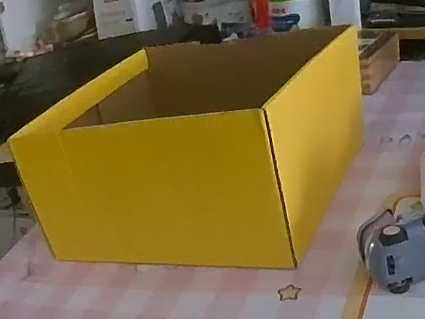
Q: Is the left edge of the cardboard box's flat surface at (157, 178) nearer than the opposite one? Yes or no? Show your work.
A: Normal (right, down, forward): [-0.42, 0.46, -0.78]
Result: no
